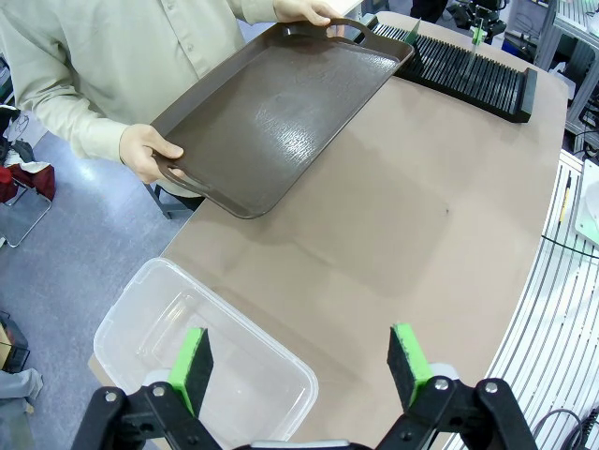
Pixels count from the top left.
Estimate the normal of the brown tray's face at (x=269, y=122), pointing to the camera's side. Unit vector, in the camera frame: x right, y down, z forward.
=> x=-0.19, y=-0.45, z=-0.87
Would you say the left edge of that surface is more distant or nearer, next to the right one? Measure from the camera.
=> More distant.
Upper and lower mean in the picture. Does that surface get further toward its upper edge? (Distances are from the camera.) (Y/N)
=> Y
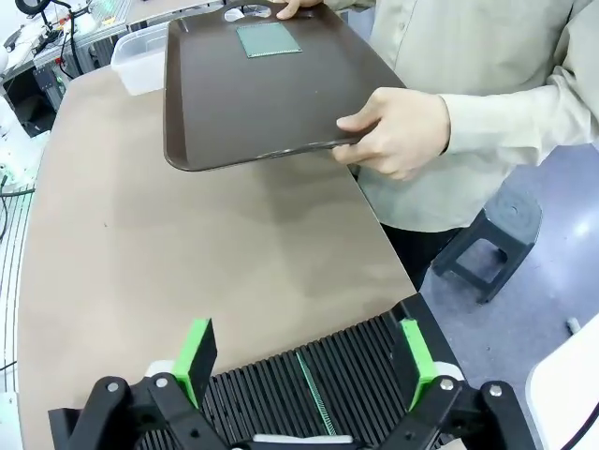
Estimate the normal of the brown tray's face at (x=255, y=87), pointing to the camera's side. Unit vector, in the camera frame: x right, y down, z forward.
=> x=0.04, y=-0.53, z=-0.85
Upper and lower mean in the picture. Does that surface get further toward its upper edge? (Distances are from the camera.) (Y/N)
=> Y
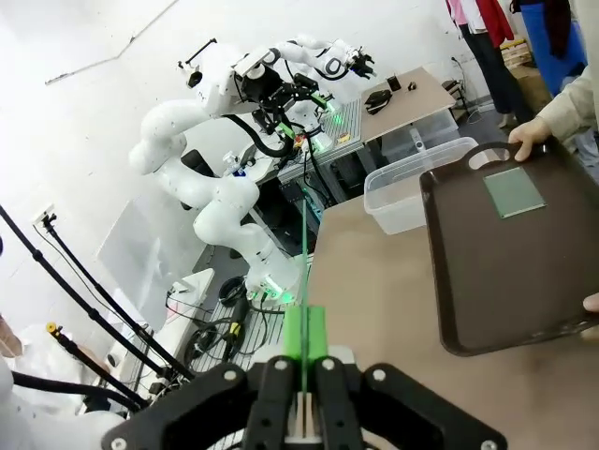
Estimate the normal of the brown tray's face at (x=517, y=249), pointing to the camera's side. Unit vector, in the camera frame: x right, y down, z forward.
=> x=-0.49, y=-0.73, z=-0.47
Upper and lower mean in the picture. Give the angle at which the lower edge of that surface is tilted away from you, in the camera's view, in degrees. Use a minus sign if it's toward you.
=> -44
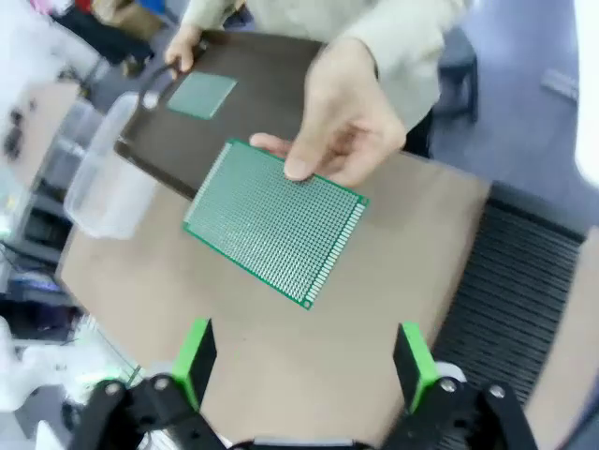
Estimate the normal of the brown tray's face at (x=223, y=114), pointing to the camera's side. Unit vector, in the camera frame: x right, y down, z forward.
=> x=-0.30, y=-0.30, z=-0.91
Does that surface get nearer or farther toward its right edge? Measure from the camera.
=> Nearer.
